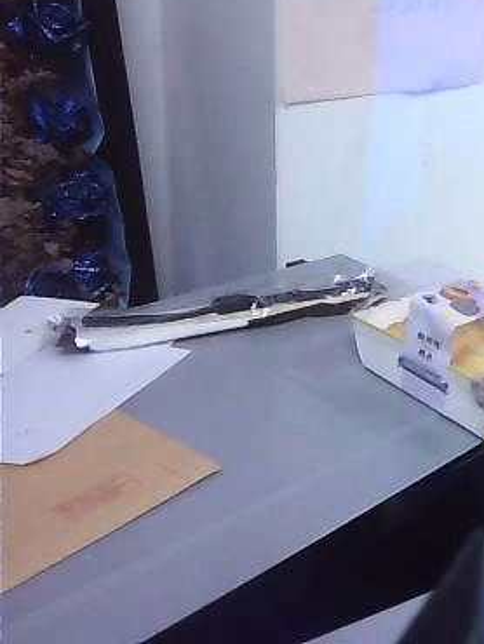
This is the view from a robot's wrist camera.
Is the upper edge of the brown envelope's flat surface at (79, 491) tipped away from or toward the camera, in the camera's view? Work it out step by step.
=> Normal (right, down, forward): x=0.00, y=-0.89, z=-0.46
Result: Away
